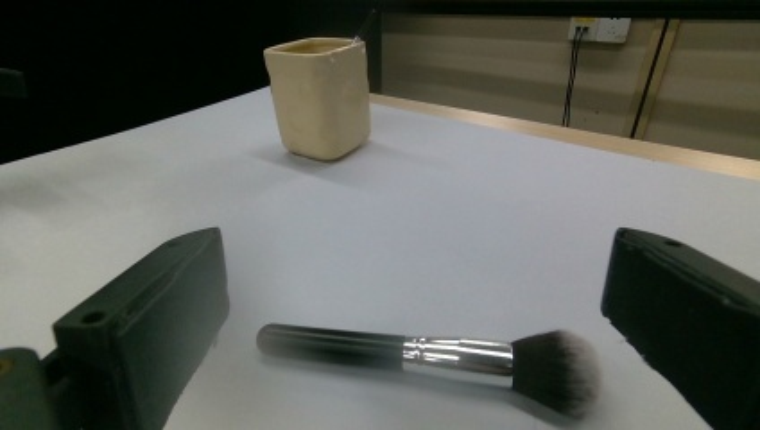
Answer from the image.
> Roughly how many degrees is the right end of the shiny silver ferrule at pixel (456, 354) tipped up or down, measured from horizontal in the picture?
6° down
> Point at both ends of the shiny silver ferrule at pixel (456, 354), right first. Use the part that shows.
(512, 359) and (403, 348)
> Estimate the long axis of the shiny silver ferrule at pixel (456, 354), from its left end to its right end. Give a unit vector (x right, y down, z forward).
[0.98, 0.03, -0.22]
